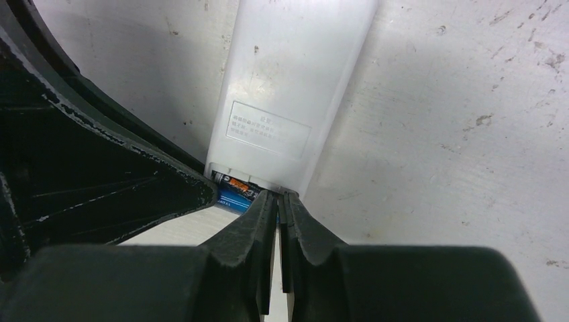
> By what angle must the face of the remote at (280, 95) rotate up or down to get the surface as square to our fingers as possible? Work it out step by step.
Normal (right, down, forward): [-0.19, 0.36, -0.91]
Fingers: [-0.01, -0.77, 0.64]
Result: Turn it 28 degrees down
